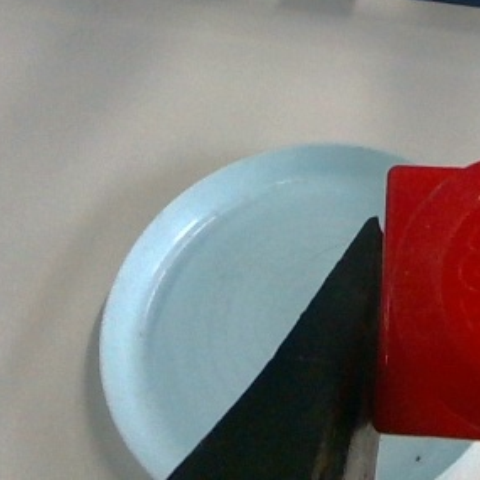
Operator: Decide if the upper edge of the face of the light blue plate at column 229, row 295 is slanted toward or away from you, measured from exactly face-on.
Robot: away
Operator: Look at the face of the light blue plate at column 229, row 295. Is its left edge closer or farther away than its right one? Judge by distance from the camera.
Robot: farther away
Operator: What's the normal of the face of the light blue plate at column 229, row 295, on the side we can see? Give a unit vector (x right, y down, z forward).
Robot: x=-0.11, y=-0.56, z=-0.82
